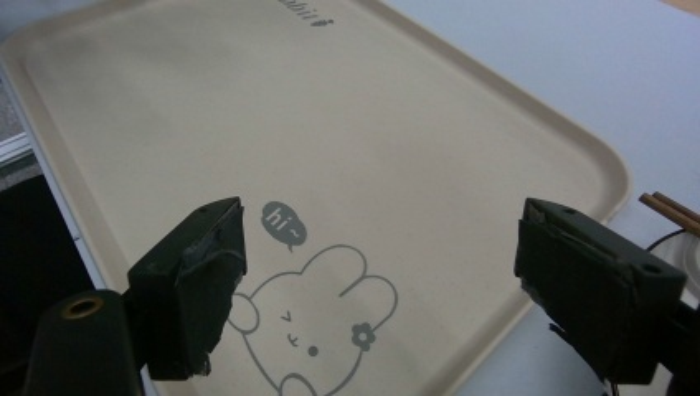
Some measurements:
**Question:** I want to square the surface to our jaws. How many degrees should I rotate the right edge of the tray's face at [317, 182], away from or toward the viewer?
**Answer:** 0°

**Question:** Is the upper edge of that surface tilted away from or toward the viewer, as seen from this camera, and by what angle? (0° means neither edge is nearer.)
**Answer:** 35° away

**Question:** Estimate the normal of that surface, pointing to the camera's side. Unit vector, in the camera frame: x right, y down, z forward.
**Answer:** (0.01, -0.53, -0.85)

